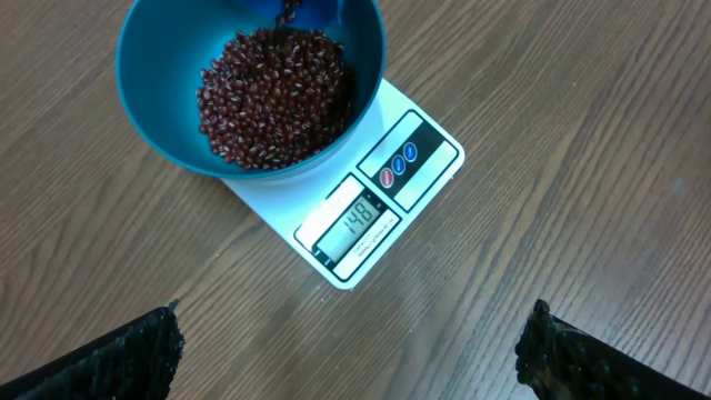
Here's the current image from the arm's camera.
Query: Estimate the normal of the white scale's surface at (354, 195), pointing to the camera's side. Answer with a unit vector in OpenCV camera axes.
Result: (0.03, -0.14, -0.99)
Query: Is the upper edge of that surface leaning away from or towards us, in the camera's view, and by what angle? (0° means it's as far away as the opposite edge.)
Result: 9° away from us
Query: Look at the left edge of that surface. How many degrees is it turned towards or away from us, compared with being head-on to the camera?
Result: 2° towards us
